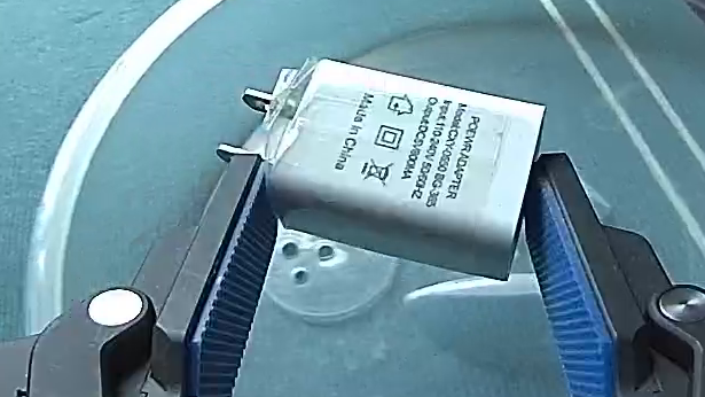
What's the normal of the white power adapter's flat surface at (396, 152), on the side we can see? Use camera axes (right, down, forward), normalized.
x=-0.16, y=-0.35, z=-0.92
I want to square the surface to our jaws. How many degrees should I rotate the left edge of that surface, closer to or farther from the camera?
Turn it 6° closer to the camera.
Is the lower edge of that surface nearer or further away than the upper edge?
Nearer.
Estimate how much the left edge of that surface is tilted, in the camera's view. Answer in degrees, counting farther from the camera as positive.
7
